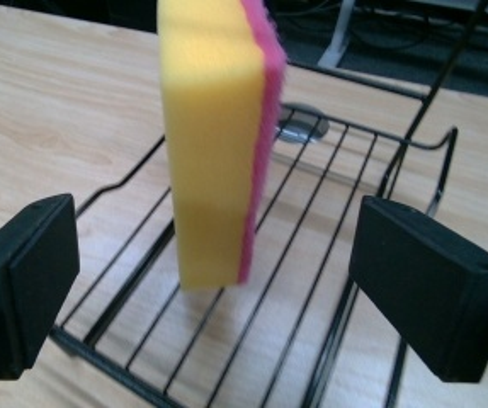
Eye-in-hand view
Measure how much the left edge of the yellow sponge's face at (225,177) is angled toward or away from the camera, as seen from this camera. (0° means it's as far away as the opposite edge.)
6° toward.
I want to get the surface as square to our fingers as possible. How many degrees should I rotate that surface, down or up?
Turn it 32° up.
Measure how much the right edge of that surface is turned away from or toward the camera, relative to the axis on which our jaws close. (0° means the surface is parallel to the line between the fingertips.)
0°.
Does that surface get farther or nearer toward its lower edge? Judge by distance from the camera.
Farther.
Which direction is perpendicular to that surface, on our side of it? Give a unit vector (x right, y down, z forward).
[0.11, 0.76, -0.64]
